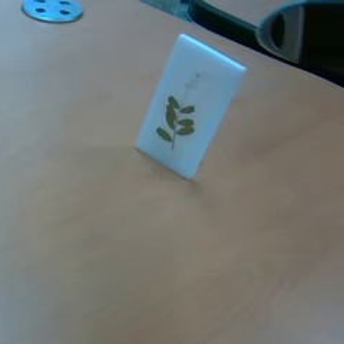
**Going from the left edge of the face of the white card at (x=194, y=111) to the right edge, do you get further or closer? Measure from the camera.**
closer

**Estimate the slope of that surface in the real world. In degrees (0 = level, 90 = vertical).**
79 degrees

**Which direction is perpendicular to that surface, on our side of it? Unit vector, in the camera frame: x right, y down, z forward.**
(-0.58, 0.07, -0.81)

